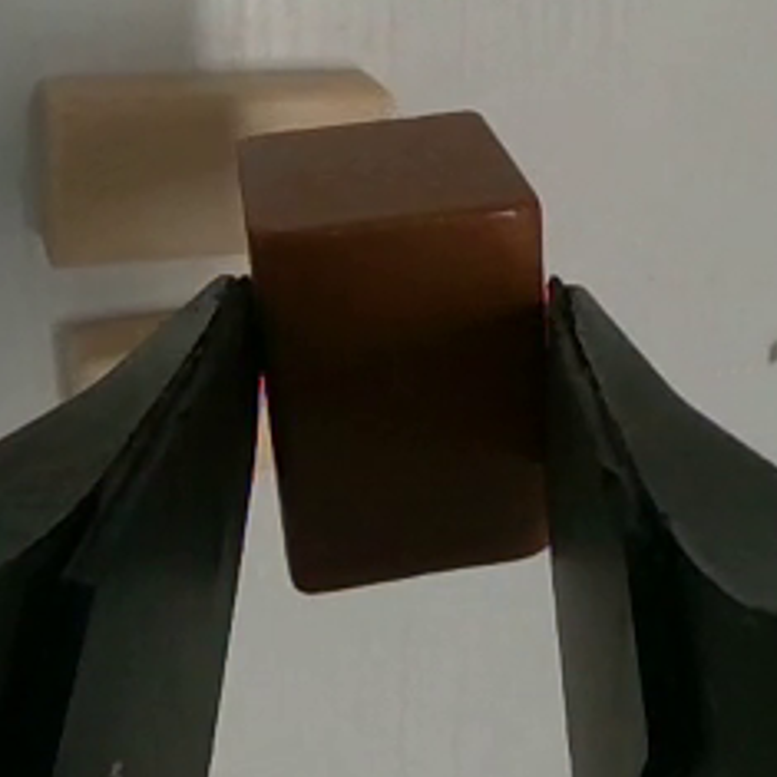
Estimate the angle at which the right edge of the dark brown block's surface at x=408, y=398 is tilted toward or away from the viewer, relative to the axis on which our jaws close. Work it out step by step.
Normal (right, down, forward): (0.13, 0.54, -0.83)
Line between the fingertips: (1.00, 0.01, -0.05)
Result: 11 degrees away
